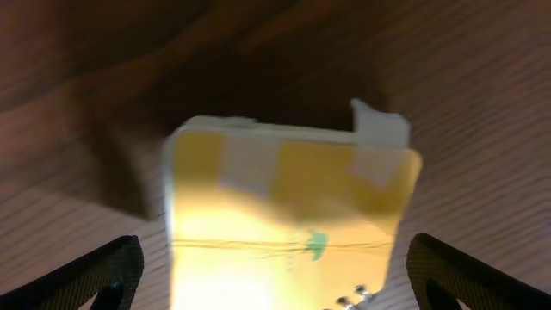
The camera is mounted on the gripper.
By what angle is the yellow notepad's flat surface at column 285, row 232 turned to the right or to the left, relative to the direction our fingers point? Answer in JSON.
{"direction": "right", "degrees": 3}

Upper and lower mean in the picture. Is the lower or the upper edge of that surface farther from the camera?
lower

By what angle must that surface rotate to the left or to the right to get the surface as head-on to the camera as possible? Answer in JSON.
{"turn": "left", "degrees": 6}

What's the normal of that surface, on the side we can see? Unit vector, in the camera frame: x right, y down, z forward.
x=0.05, y=0.33, z=-0.94

